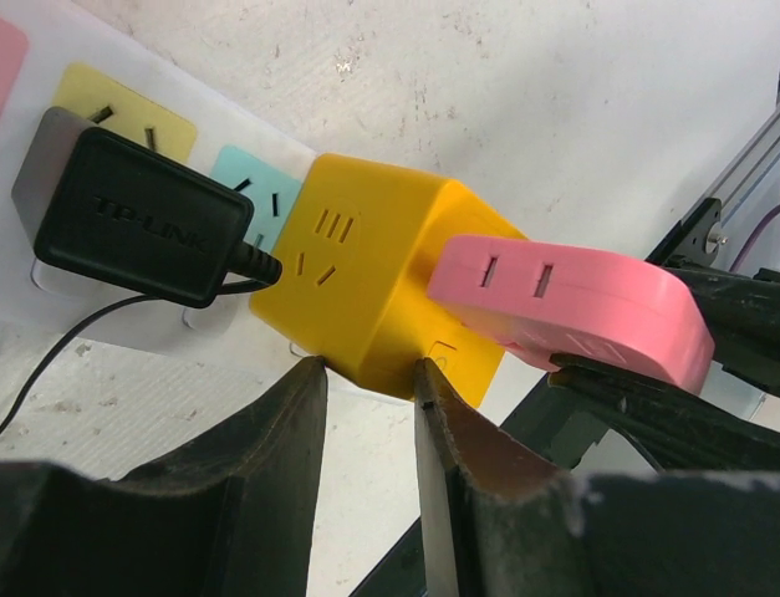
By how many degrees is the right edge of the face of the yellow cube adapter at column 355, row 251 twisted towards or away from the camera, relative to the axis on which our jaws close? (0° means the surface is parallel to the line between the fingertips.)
towards the camera by 36°
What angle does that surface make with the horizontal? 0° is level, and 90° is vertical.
85°
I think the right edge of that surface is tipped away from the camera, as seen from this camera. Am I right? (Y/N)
N
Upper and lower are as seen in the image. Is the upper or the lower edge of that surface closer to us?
the lower edge
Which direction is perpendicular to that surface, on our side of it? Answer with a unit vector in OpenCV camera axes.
[-0.58, -0.27, -0.76]
